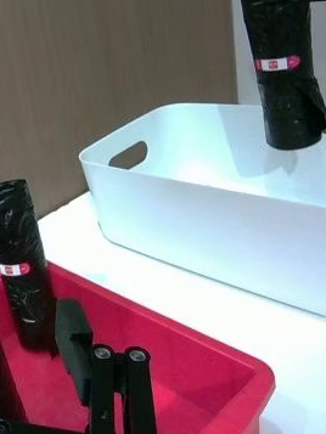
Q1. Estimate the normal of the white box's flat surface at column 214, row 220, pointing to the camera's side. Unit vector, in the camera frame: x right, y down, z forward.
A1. (-0.59, 0.53, -0.61)

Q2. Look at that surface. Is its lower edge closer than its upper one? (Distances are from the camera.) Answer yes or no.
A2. No.

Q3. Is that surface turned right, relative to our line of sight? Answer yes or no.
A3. No.

